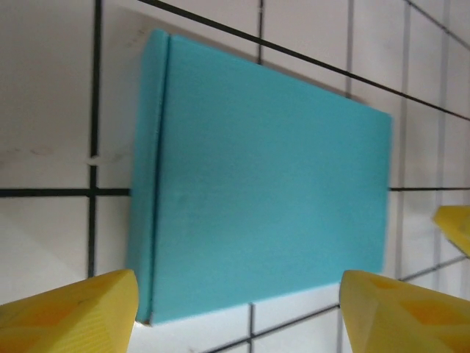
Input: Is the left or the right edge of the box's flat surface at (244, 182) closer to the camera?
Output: left
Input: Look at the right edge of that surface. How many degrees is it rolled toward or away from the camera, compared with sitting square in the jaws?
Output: 35 degrees away
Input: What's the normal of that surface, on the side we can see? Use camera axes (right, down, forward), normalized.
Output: x=0.57, y=0.00, z=-0.82
